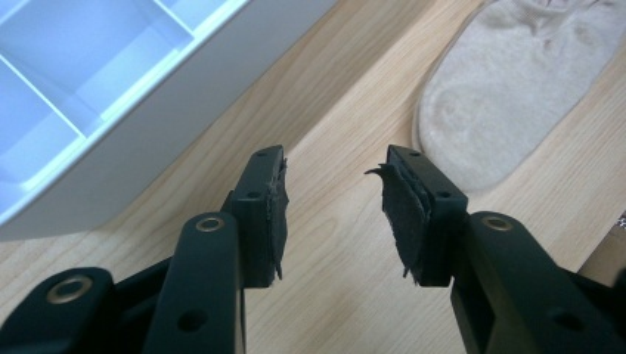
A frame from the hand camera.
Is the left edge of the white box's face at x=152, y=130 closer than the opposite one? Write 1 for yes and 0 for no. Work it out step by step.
Normal (right, down, forward): x=0.73, y=0.69, z=0.04
Result: 1
